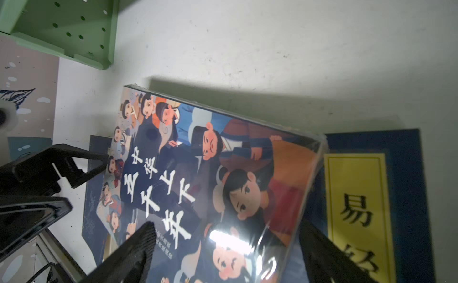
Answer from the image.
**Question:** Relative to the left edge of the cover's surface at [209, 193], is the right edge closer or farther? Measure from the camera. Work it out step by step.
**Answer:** Normal (right, down, forward): x=-0.52, y=-0.05, z=-0.85
Result: closer

